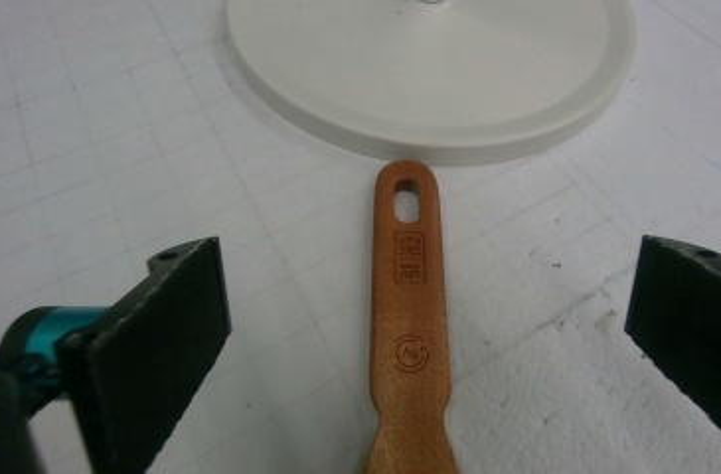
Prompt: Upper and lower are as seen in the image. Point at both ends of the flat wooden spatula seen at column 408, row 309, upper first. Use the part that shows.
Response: column 403, row 162 and column 414, row 473

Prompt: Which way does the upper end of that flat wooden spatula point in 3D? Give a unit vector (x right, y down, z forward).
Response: (0.03, -0.86, 0.52)

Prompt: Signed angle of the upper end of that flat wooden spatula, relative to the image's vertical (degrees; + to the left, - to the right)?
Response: 2

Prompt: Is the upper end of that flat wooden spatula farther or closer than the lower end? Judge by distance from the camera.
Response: farther

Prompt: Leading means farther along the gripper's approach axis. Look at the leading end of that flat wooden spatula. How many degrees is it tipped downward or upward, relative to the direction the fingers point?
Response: upward by 41 deg

